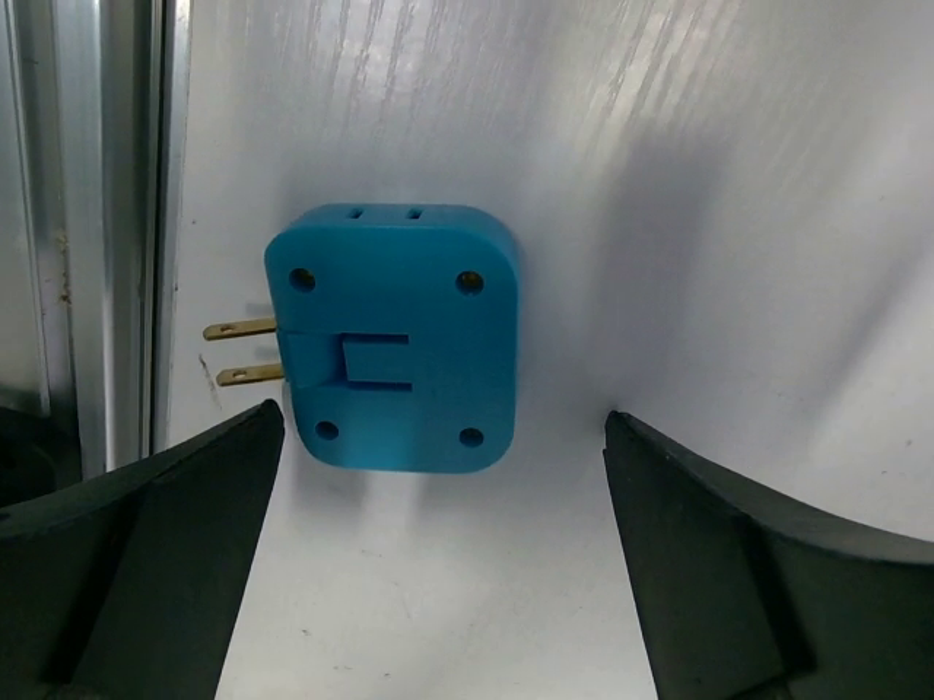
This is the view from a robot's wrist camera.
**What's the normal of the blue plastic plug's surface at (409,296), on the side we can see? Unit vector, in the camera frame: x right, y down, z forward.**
x=-0.09, y=0.51, z=-0.86

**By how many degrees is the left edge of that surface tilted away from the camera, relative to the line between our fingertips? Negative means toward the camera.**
5

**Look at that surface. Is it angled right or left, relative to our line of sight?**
left

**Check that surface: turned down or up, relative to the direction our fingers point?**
up

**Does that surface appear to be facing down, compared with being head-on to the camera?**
yes

